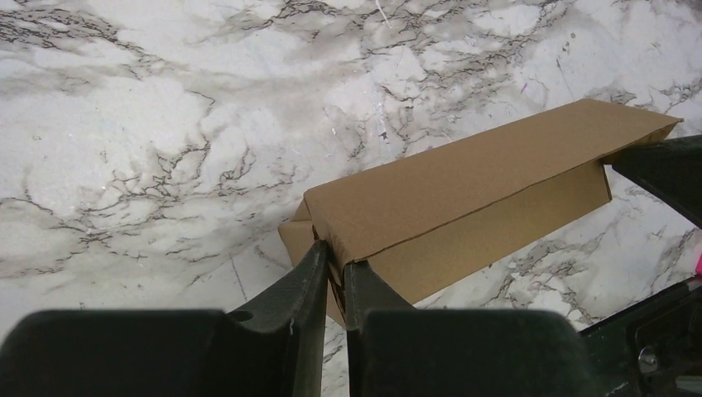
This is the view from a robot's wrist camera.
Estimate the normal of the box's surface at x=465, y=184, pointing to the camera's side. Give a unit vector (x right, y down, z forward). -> (-0.06, -0.81, -0.59)
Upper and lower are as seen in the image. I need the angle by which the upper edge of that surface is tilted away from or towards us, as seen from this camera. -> Away by 56°.
